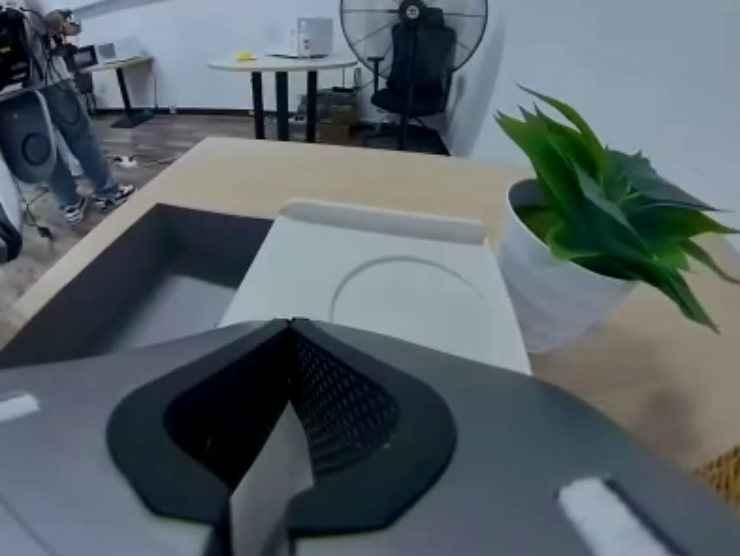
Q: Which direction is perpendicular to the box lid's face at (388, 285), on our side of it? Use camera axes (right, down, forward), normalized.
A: [0.12, -0.65, -0.75]
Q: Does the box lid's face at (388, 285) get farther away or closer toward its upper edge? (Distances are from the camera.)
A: farther away
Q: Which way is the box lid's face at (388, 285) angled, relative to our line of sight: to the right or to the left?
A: to the right
